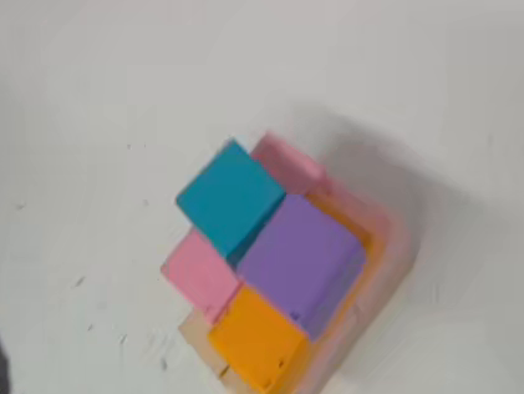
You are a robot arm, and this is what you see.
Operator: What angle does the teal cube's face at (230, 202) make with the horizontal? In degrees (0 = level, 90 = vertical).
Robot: 7 degrees
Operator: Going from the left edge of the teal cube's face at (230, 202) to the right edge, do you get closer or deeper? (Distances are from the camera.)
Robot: Closer
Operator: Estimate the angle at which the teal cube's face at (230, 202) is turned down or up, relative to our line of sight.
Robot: Up by 31 degrees
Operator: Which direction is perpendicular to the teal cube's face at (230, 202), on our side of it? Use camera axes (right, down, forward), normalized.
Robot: [-0.20, -0.51, -0.84]
